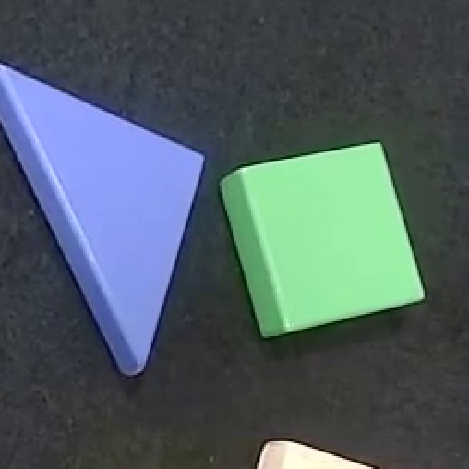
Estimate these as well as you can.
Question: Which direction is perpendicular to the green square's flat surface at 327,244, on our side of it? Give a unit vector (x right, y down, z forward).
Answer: [0.54, -0.24, -0.81]

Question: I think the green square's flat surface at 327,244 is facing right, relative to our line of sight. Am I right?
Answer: Yes.

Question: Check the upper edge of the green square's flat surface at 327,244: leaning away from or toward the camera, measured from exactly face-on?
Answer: Away.

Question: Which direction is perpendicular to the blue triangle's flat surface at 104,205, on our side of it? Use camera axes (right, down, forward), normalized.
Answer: [0.57, -0.29, -0.77]

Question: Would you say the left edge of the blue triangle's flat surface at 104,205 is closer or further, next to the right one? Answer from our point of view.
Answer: Closer.

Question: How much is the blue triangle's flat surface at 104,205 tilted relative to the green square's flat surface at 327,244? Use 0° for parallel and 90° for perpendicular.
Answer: 4°.

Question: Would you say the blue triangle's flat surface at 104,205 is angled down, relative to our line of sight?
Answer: No.

